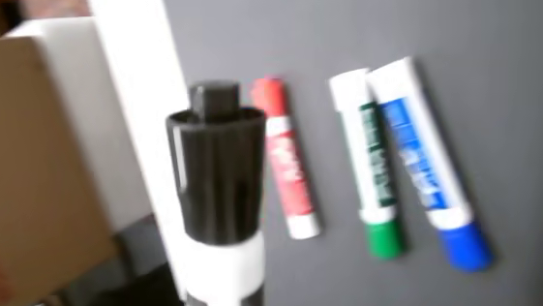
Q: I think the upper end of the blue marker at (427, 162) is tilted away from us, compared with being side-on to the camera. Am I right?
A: no
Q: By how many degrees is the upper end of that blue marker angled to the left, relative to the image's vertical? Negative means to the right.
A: 23
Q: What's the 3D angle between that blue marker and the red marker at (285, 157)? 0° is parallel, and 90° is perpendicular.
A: 15°
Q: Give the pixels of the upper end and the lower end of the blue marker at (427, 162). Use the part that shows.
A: (384, 65) and (473, 271)
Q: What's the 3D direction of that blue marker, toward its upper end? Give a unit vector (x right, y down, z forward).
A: [-0.42, -0.90, -0.10]
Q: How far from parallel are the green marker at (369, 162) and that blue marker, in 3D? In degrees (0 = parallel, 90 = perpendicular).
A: 12°
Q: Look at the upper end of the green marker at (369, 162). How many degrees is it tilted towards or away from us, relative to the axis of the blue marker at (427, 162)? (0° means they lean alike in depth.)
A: towards by 5°
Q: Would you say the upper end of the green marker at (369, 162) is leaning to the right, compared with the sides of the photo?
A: no
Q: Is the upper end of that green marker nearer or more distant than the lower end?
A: nearer
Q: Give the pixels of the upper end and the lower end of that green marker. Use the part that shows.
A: (350, 71) and (389, 258)
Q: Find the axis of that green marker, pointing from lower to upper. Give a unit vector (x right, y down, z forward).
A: [-0.26, -0.94, -0.23]
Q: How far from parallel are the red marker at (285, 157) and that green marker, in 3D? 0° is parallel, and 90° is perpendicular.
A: 2°
